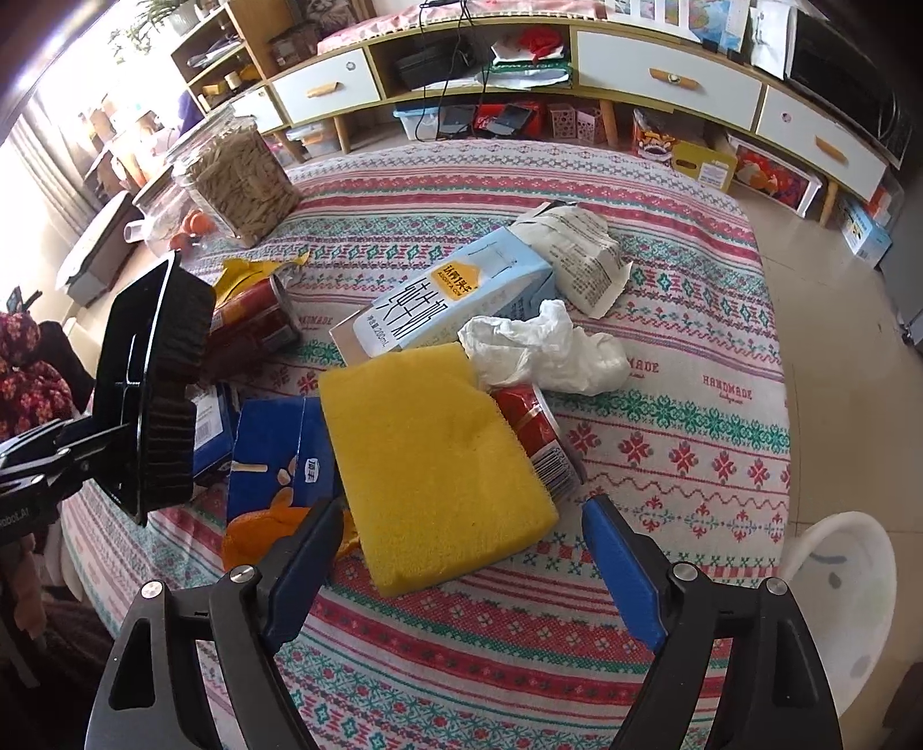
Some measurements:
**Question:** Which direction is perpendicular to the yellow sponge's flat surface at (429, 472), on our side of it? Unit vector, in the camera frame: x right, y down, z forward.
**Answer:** x=0.02, y=-0.60, z=-0.80

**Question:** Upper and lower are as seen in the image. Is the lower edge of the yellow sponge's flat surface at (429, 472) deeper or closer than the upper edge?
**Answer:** Closer.

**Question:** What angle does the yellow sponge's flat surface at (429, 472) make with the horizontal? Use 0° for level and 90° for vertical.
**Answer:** 15 deg.

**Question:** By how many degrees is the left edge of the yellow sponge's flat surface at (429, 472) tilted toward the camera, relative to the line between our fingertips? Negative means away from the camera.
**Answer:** 1

